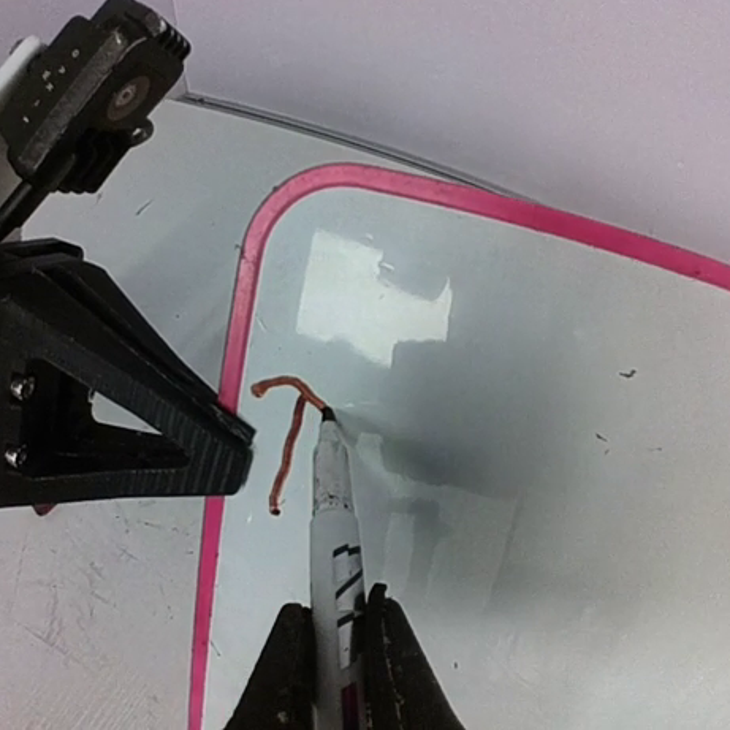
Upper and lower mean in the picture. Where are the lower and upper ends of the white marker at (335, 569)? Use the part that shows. (341, 729) and (330, 409)
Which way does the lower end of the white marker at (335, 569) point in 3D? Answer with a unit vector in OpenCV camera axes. [0.07, 0.51, -0.86]
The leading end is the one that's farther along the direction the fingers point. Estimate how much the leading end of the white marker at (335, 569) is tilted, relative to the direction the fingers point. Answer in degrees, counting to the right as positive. -1
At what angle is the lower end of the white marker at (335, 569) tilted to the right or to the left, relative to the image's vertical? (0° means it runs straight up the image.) 2° right.
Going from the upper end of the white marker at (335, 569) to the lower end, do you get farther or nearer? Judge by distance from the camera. Nearer.
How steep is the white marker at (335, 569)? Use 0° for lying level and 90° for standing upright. 24°.
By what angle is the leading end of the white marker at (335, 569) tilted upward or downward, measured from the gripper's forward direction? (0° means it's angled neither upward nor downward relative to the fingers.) 3° up.
